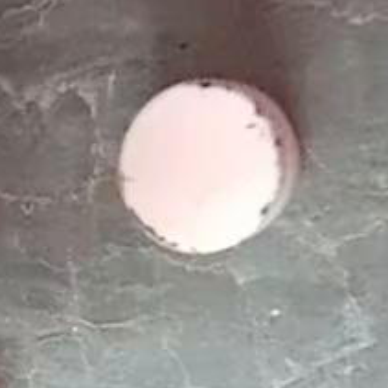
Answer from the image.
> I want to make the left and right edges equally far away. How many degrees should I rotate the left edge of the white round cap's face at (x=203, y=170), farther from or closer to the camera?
turn it closer to the camera by 7 deg
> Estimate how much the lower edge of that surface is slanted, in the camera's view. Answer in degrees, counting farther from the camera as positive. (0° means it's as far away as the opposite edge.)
1
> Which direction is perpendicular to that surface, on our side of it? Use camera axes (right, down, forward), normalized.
[-0.13, 0.04, -0.99]
